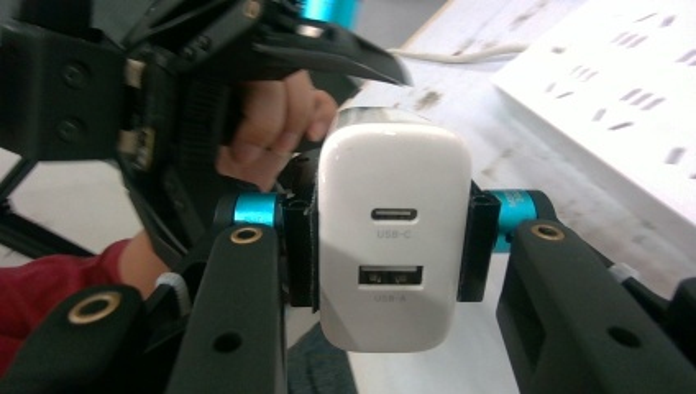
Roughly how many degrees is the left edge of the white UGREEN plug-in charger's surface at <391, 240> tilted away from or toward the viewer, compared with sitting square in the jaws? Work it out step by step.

Normal (right, down, forward): (0.00, 0.28, -0.96)
Line between the fingertips: (1.00, 0.01, 0.01)
Result: 0°

